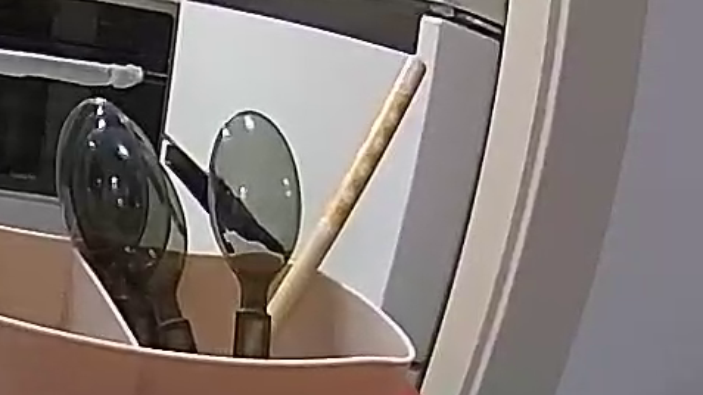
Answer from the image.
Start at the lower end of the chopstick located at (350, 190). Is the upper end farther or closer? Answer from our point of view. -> Farther.
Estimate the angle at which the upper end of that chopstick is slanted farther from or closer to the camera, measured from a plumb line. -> Farther from the camera by 35°.
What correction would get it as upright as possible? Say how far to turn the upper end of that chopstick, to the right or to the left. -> Turn it to the left by 20°.
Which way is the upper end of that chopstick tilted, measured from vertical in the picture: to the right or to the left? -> To the right.
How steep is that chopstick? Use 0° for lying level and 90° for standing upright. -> 52°.
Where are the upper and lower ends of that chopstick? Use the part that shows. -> (422, 59) and (271, 320)
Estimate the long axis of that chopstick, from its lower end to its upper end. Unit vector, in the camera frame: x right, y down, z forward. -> [0.49, -0.76, 0.43]
